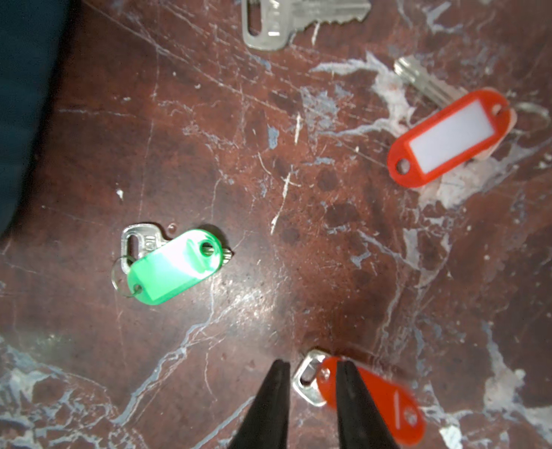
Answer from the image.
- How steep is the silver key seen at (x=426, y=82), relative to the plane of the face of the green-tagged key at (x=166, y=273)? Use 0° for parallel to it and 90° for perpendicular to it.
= 1°.
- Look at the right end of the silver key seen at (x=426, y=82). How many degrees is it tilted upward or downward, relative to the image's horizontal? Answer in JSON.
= {"direction": "down", "degrees": 36}
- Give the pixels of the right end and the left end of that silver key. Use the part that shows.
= (x=458, y=105) and (x=395, y=60)
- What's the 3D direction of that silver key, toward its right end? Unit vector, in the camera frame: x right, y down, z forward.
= (0.83, 0.55, -0.11)
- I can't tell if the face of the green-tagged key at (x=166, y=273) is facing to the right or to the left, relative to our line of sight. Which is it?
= Left.
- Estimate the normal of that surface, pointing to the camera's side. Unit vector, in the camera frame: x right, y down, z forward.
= (-0.22, 0.10, -0.97)
